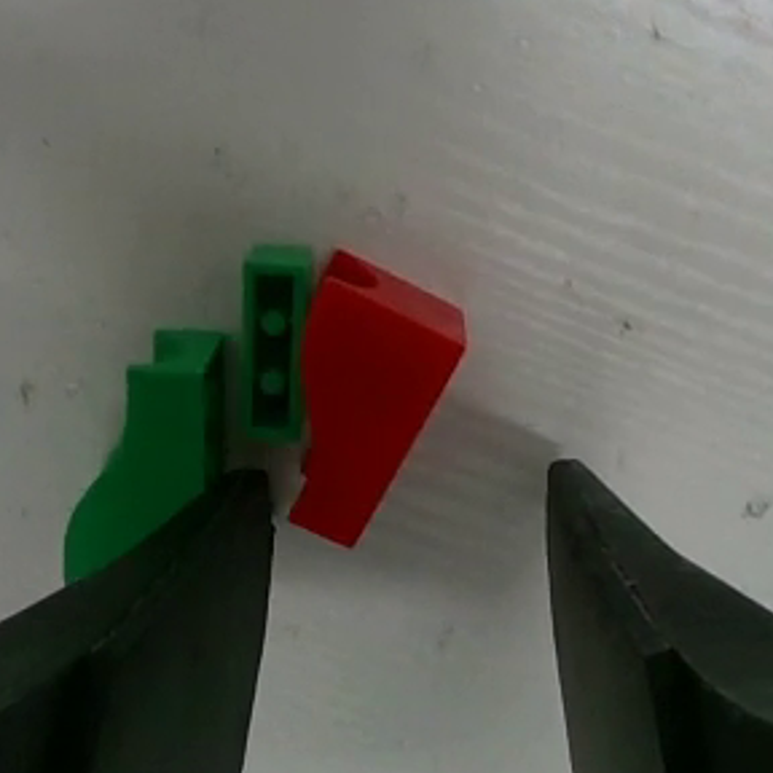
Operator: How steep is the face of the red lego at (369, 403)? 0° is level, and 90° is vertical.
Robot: 2 degrees
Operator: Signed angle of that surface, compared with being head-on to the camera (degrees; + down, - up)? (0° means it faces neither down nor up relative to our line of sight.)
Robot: 24
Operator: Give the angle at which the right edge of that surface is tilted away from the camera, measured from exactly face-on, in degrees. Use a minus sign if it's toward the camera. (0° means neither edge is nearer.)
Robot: -4
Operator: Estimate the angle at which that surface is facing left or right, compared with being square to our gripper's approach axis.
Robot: 0 degrees
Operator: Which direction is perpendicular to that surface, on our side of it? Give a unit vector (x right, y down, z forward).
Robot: (-0.05, 0.40, -0.92)
